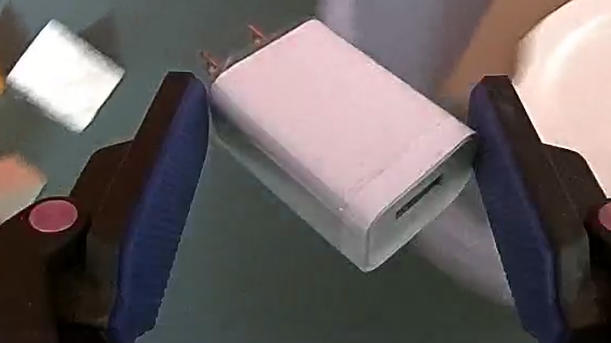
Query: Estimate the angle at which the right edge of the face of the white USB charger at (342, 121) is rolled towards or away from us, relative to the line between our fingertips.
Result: 7 deg towards
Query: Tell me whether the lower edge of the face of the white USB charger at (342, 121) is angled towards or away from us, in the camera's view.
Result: towards
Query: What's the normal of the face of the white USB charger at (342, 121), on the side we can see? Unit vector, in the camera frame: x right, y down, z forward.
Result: x=-0.15, y=-0.50, z=-0.85
